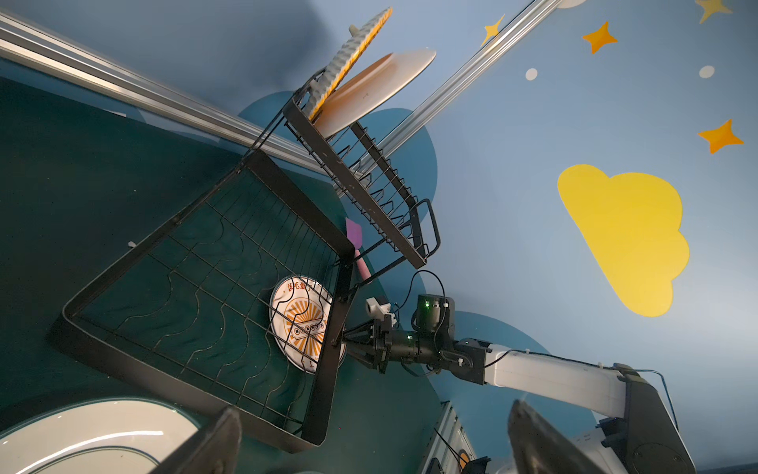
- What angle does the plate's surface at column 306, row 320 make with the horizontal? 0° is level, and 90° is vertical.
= 1 degree
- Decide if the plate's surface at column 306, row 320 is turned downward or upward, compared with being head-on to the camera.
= upward
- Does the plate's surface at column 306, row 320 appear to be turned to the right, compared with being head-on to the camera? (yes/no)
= yes
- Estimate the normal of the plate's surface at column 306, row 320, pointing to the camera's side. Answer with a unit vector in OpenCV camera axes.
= (0.77, -0.50, -0.40)
